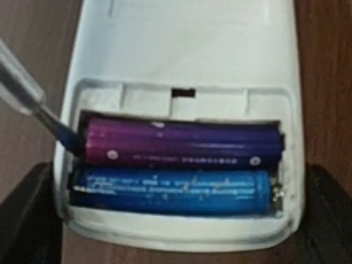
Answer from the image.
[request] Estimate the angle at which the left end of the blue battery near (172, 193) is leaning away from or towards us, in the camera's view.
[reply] away by 1°
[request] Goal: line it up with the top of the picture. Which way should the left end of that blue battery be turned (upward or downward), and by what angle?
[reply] turn it down by 1°
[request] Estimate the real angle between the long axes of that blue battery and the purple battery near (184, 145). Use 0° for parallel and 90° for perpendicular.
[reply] 2°
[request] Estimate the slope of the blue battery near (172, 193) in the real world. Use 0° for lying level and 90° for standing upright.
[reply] 44°
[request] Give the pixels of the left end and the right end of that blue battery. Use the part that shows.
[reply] (72, 187) and (272, 191)
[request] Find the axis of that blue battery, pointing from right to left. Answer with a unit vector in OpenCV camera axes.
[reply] x=-1.00, y=-0.02, z=0.02
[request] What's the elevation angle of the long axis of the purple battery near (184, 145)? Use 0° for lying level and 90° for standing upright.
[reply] 44°
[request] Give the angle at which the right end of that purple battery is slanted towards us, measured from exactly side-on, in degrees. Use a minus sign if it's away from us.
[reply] 1
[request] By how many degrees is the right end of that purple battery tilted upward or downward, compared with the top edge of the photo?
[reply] down by 2°
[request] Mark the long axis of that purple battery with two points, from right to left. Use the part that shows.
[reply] (283, 147) and (85, 138)
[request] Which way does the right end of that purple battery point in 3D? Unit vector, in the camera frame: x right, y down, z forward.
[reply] x=1.00, y=0.05, z=-0.03
